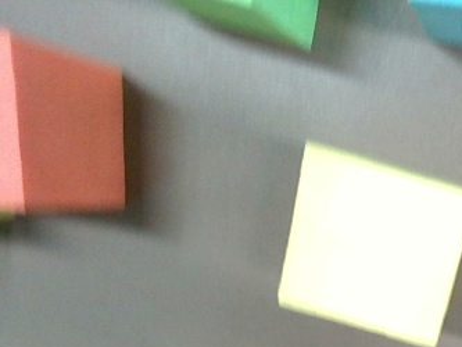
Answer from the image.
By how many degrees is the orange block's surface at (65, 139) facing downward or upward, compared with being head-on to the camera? 5 degrees down
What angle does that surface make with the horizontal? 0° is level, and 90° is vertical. 89 degrees
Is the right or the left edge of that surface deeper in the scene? Right
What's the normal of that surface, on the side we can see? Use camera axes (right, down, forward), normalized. (0.88, 0.09, -0.46)
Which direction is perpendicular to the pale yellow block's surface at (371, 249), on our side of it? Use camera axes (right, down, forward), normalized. (-0.43, 0.02, -0.90)
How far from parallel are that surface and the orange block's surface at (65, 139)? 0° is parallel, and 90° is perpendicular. 88 degrees
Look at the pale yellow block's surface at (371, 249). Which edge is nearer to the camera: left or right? Right
